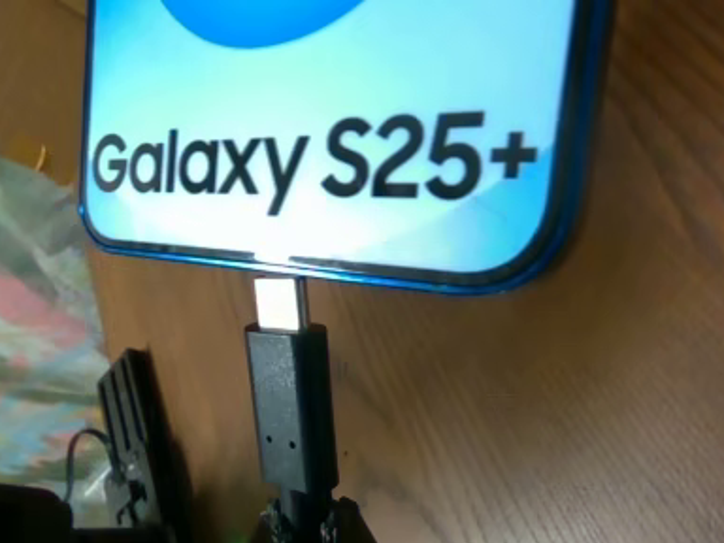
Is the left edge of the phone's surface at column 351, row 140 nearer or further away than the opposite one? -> Further away
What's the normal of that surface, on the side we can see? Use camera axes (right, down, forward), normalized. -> [-0.49, -0.07, -0.87]
